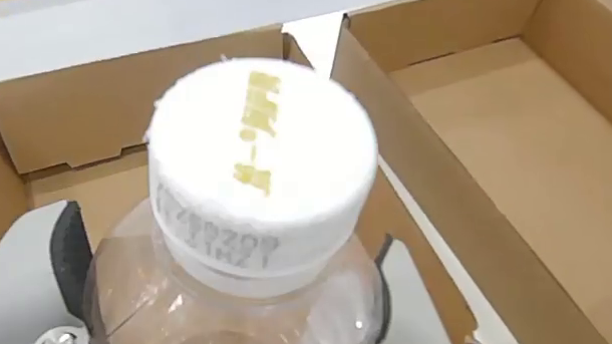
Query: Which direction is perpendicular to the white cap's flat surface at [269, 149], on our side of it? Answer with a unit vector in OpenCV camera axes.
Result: (0.17, -0.62, -0.77)
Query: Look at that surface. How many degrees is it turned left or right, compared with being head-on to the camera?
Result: Right by 8 deg.
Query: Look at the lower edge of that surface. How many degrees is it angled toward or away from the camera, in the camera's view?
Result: Toward the camera by 41 deg.
